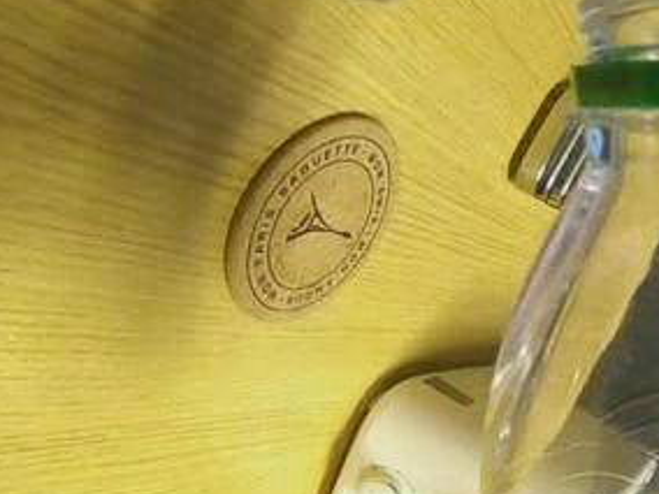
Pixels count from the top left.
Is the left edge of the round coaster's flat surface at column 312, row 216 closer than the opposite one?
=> yes
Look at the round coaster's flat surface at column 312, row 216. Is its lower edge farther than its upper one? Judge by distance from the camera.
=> yes
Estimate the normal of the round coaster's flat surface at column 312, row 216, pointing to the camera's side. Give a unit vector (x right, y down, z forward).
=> (0.75, 0.35, -0.56)
